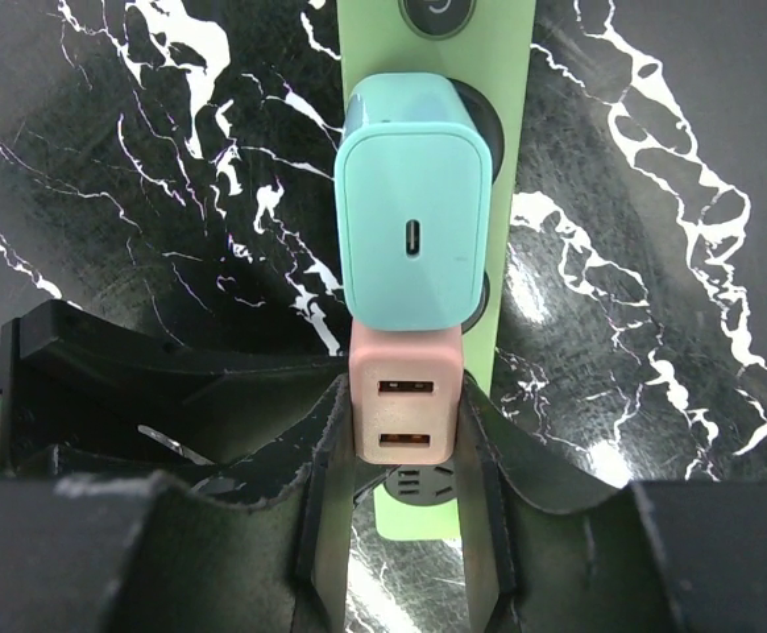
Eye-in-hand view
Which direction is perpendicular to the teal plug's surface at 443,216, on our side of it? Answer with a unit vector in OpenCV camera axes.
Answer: x=-0.01, y=0.50, z=-0.87
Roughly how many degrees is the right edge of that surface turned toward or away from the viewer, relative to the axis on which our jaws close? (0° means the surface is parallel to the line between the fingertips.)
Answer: away by 2°
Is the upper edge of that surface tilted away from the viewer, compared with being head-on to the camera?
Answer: no
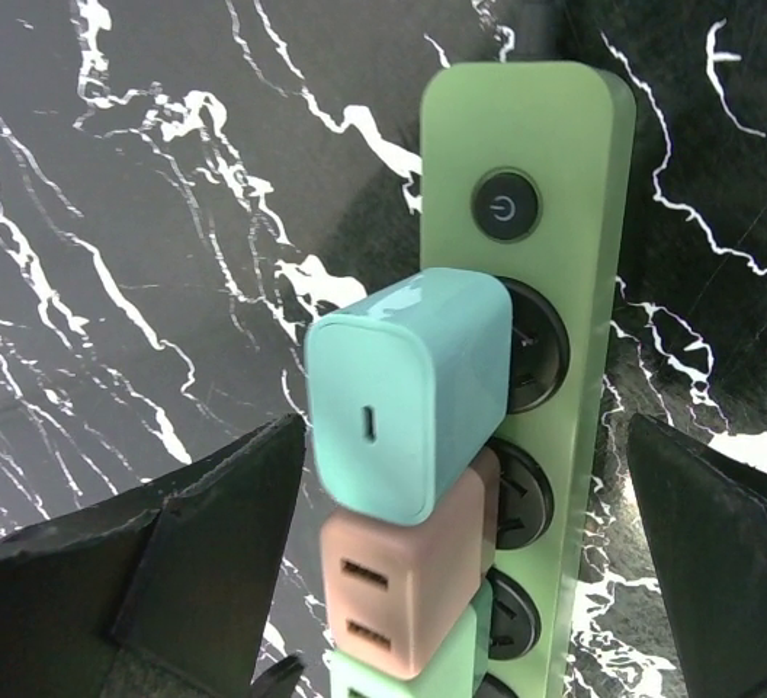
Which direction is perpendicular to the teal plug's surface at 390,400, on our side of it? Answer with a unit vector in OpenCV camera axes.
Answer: x=-0.51, y=0.33, z=-0.80
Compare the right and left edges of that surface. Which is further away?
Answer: left
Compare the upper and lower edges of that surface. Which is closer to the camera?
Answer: upper
